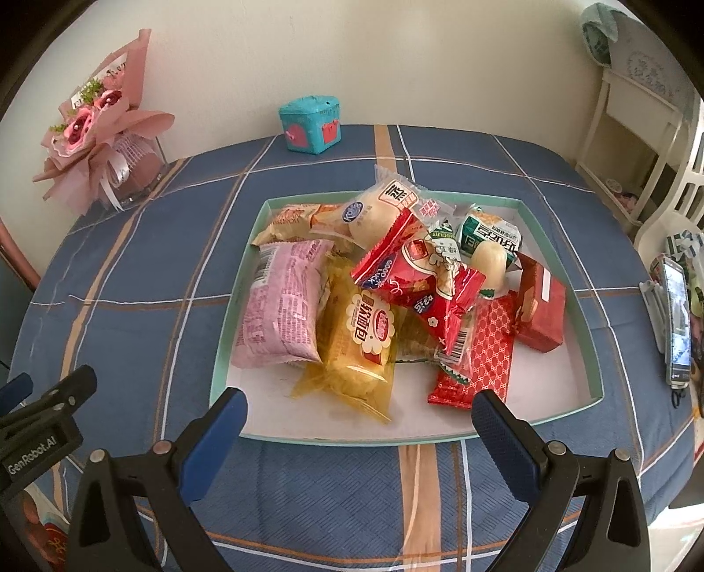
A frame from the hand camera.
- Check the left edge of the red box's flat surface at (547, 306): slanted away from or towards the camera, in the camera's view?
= Towards the camera.
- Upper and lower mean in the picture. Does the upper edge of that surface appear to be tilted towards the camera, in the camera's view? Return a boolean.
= False
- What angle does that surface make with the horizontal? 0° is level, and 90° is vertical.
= 16°.
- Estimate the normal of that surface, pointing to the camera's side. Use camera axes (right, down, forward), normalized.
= [0.11, -0.39, -0.91]
